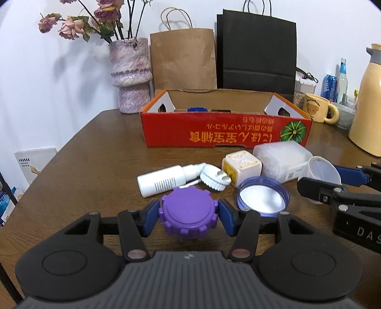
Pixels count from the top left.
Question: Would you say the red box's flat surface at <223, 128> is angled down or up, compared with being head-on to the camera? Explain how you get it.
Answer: Normal (right, down, forward): x=-0.07, y=0.55, z=-0.83
Result: down

